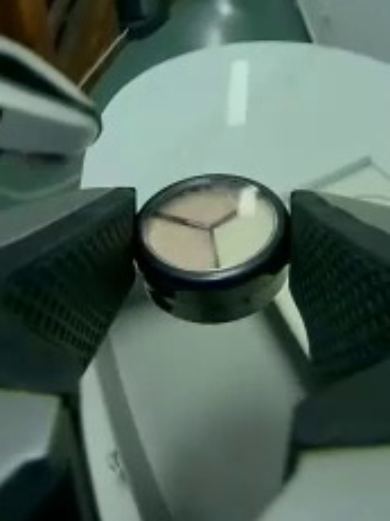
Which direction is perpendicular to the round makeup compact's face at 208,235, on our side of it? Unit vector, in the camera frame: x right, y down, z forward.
[0.04, -0.40, -0.91]
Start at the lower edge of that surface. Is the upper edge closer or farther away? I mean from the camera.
Farther away
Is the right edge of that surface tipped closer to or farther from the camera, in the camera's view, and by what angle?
4° farther
